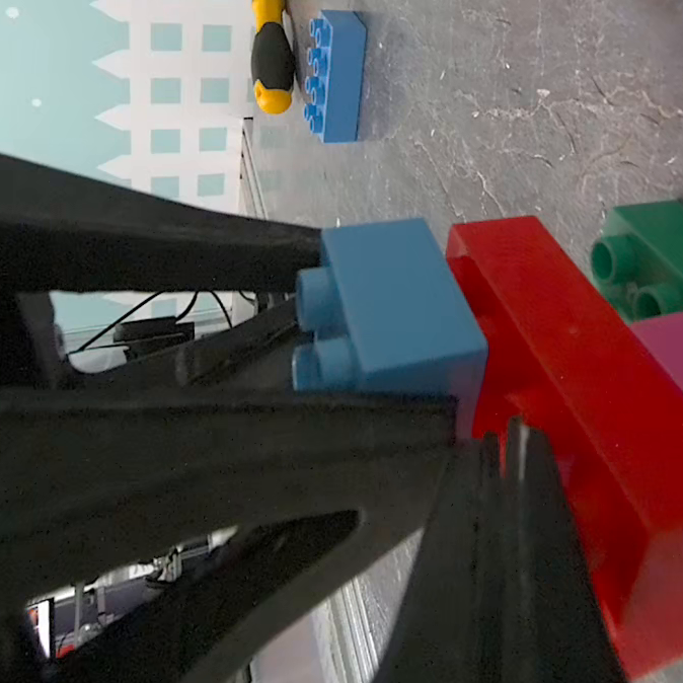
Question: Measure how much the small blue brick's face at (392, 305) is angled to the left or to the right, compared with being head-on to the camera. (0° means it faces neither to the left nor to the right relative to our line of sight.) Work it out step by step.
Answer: Normal (right, down, forward): [-0.07, -0.66, -0.75]
Result: left by 2°

